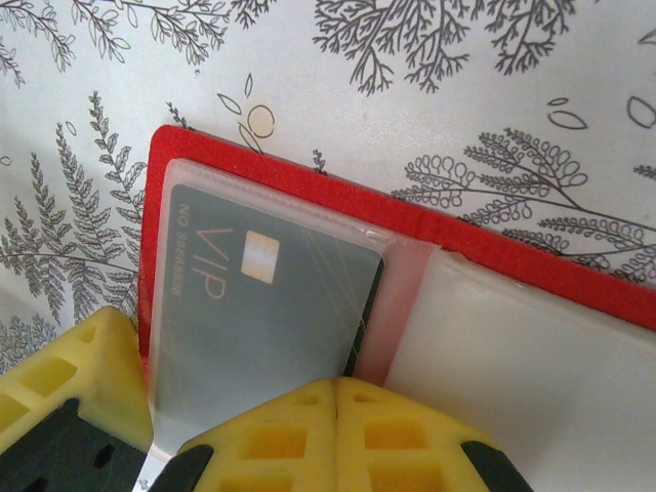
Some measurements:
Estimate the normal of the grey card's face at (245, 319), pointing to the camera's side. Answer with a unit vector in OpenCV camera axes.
(-0.39, 0.24, -0.89)
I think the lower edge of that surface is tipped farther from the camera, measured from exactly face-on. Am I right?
Yes
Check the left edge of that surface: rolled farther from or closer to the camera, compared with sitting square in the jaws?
Farther from the camera
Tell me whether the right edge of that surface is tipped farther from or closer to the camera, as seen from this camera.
Closer to the camera
